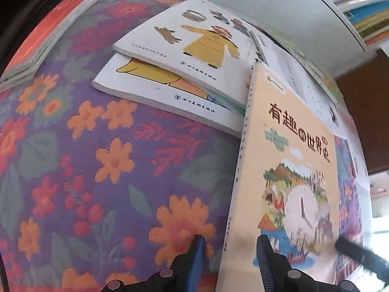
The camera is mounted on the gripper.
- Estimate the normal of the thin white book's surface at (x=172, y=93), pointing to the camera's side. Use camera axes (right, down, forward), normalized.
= x=0.31, y=-0.33, z=-0.89
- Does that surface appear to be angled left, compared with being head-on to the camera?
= No
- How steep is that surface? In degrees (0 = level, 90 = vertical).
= 4 degrees
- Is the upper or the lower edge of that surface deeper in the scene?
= The upper edge
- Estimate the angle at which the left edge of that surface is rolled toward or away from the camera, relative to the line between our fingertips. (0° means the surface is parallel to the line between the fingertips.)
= 28 degrees toward the camera
